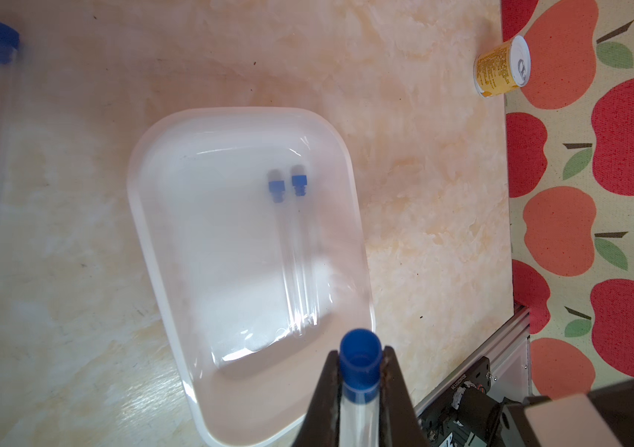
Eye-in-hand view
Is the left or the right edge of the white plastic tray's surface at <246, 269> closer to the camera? the left edge
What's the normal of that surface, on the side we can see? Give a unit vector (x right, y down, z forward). x=0.44, y=0.06, z=-0.90
